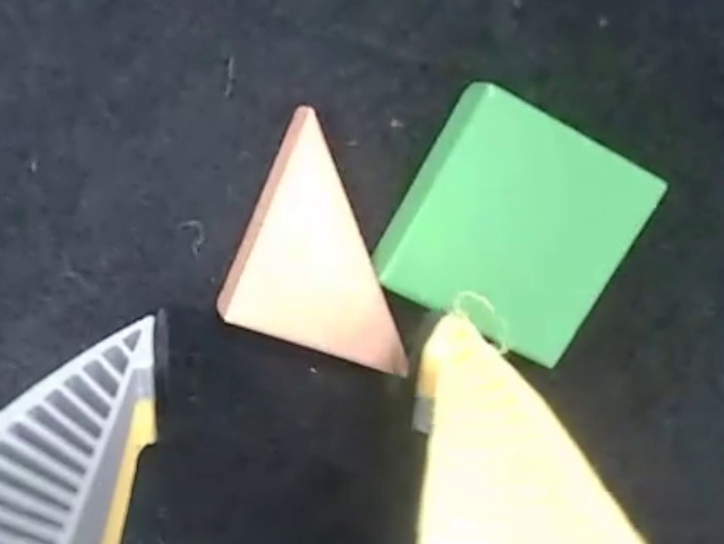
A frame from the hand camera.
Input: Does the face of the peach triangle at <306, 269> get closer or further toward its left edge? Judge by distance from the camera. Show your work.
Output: Normal (right, down, forward): (0.25, 0.16, -0.96)
Result: closer
